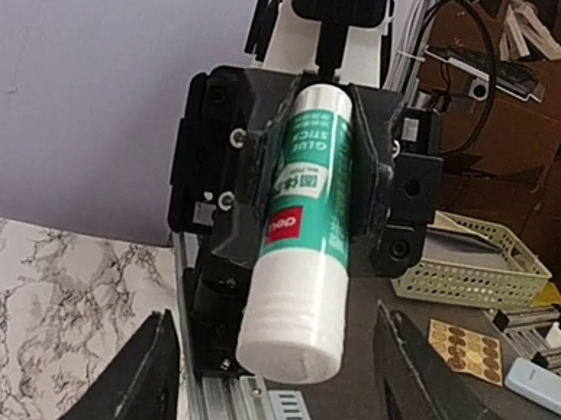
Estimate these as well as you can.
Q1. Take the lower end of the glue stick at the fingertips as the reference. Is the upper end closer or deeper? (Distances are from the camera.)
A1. Deeper.

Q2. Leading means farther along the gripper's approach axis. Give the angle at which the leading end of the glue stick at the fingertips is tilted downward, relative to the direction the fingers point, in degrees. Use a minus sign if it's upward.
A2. -10

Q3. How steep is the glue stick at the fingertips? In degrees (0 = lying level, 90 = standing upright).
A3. 24°.

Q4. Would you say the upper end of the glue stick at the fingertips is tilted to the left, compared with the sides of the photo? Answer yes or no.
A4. No.

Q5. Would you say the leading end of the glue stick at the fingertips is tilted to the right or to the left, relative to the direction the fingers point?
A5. Right.

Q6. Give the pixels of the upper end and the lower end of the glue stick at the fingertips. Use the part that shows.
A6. 329,84 and 281,382

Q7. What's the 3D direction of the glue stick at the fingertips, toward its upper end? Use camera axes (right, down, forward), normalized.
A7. (0.16, -0.75, 0.64)

